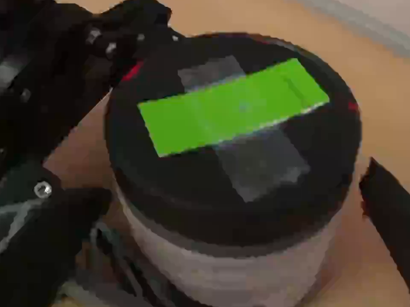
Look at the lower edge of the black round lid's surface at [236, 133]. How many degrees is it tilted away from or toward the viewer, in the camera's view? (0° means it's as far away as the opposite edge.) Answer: 38° toward the viewer
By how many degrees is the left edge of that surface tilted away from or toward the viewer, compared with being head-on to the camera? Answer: 1° away from the viewer
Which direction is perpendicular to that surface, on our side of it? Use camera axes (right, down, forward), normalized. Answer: (-0.07, -0.58, -0.81)
